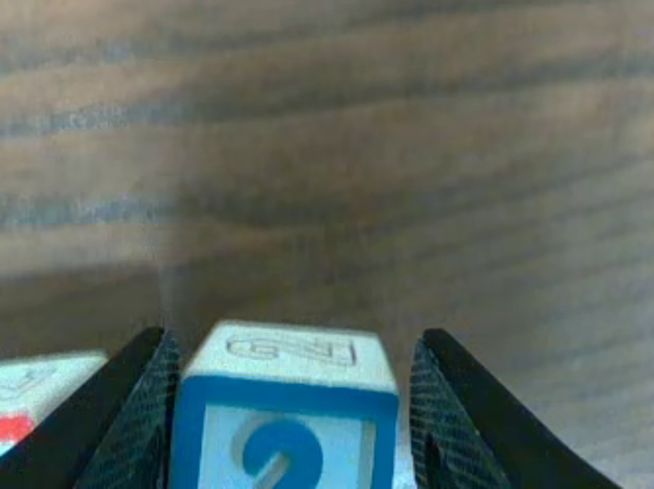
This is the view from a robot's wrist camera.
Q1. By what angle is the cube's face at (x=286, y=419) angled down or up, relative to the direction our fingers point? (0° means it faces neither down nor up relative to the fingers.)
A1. Up by 23°.

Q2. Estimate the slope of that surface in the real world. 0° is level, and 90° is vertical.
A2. 7°.

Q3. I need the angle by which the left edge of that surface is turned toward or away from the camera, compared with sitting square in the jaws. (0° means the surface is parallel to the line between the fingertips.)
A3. Away from the camera by 3°.

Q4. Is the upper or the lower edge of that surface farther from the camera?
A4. The lower edge.

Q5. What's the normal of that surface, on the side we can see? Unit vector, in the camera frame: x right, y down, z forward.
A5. [0.02, 0.21, -0.98]

